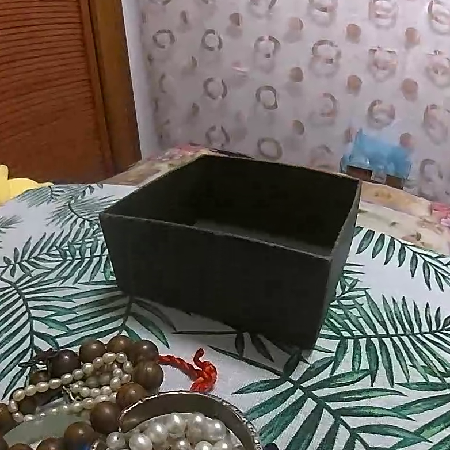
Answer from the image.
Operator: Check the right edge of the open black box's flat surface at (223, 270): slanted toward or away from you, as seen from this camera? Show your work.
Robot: Normal (right, down, forward): [-0.42, 0.42, -0.80]
Result: Toward
